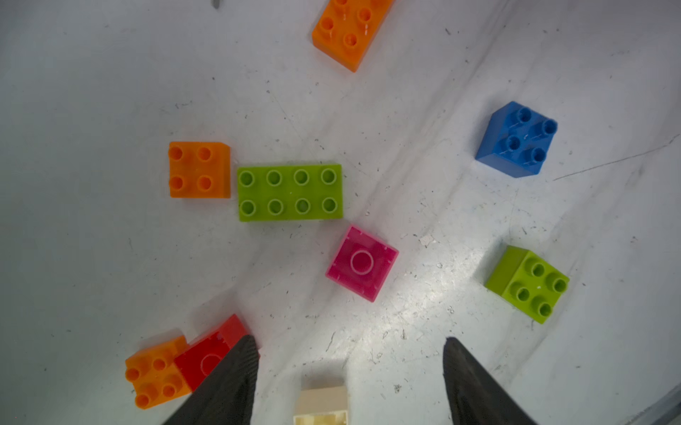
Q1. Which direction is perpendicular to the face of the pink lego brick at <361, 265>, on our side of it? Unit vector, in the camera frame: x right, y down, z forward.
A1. (-0.06, -0.02, -1.00)

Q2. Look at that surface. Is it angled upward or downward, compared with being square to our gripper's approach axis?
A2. up

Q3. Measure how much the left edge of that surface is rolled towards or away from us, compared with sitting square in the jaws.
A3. away by 1°

